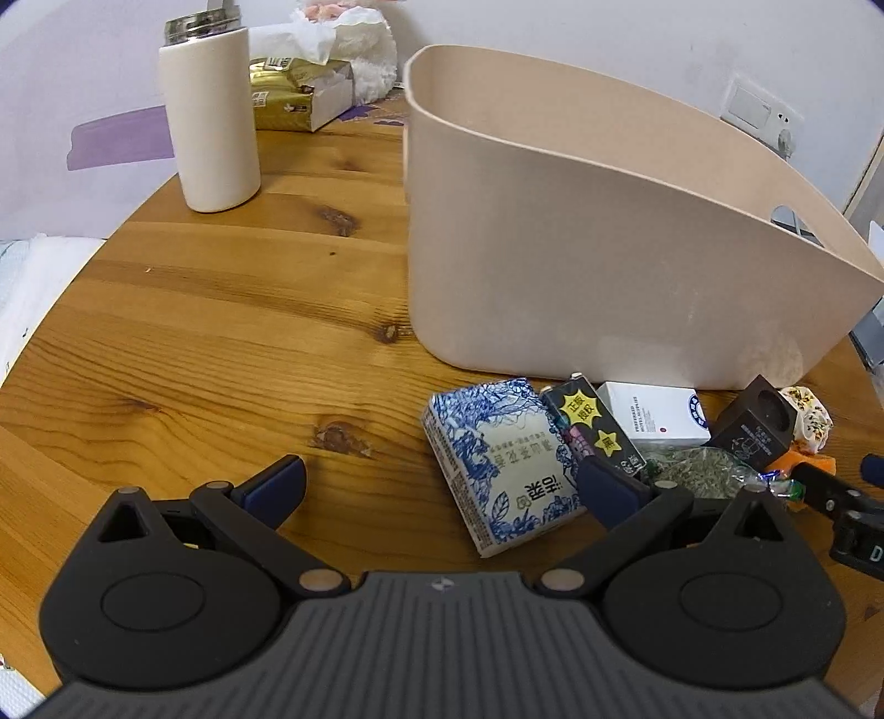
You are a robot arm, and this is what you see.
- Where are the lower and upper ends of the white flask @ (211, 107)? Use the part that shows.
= (225, 209) and (207, 6)
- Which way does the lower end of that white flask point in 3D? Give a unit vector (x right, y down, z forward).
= [-0.16, 0.61, 0.78]
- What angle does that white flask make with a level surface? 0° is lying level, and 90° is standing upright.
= 88 degrees
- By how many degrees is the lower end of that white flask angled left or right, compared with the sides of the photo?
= 5 degrees right
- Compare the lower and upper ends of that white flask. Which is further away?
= Lower
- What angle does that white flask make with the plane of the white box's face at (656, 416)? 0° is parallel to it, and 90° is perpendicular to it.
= 87 degrees
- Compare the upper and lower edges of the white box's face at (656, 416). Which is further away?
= Upper
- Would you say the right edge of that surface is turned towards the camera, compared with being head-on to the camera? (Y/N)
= N
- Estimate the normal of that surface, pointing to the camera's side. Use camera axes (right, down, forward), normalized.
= [0.12, -0.59, -0.80]
